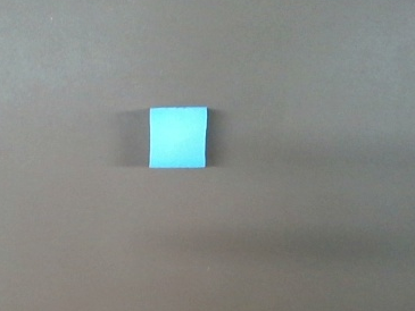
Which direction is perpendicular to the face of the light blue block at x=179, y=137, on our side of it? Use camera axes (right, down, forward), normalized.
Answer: (0.13, 0.10, -0.99)
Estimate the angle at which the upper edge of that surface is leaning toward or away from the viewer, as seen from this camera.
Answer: 3 deg toward
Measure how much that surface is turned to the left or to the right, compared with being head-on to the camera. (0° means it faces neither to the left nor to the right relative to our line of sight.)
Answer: 4 deg right
